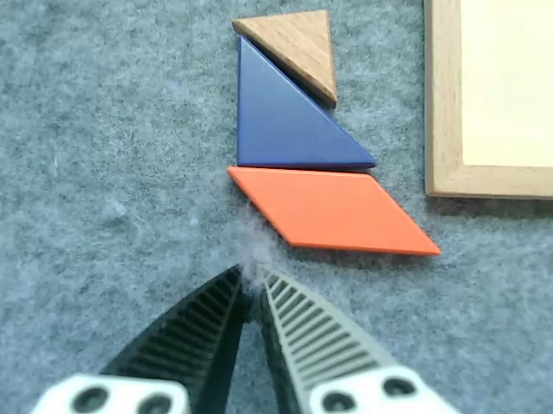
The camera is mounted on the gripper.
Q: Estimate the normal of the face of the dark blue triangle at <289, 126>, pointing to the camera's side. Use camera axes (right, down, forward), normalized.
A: x=-0.07, y=-0.11, z=-0.99
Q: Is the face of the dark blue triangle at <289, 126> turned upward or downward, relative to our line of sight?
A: upward
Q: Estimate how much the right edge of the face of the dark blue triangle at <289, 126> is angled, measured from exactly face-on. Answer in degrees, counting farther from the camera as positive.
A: -2
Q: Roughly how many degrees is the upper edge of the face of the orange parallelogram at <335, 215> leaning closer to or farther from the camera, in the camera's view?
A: 7 degrees farther from the camera
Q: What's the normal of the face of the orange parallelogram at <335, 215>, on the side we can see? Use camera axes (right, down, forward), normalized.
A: x=-0.05, y=-0.14, z=-0.99
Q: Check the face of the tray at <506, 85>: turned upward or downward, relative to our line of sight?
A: upward
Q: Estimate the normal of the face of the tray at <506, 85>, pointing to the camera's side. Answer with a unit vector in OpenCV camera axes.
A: x=-0.03, y=-0.13, z=-0.99
